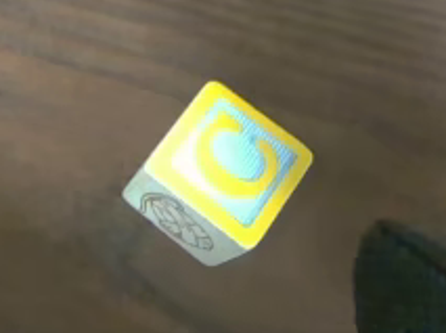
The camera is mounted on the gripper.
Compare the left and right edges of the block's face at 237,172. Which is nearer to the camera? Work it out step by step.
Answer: Normal (right, down, forward): (0.29, -0.24, -0.93)
Result: The left edge.
